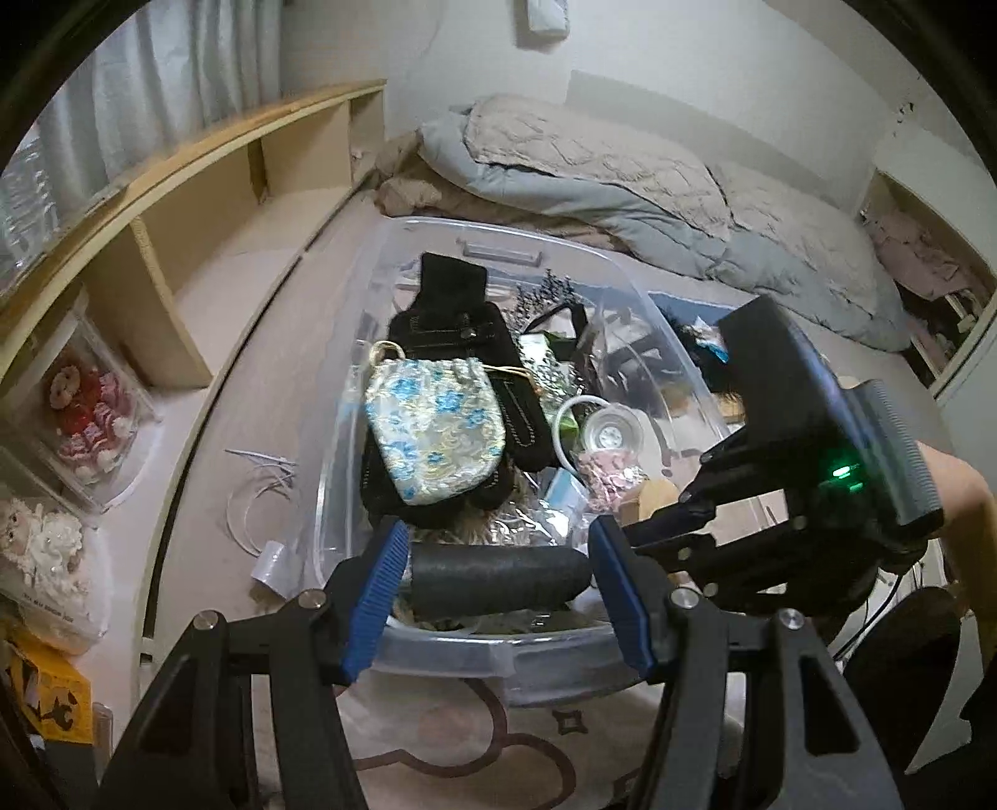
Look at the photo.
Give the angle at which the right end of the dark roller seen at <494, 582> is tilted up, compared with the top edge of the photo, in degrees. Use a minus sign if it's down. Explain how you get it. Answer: Ends: right <592, 572>; left <397, 584>
Result: 4
